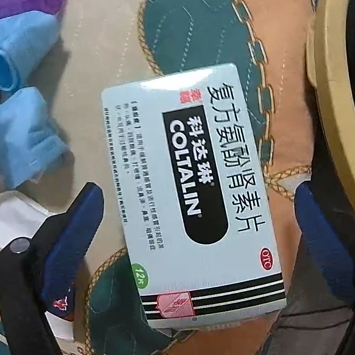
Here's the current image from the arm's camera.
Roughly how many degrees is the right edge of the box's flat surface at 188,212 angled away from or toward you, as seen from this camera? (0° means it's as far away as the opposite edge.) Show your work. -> Normal (right, down, forward): [-0.10, 0.01, -0.99]
Result: Toward by 4 degrees.
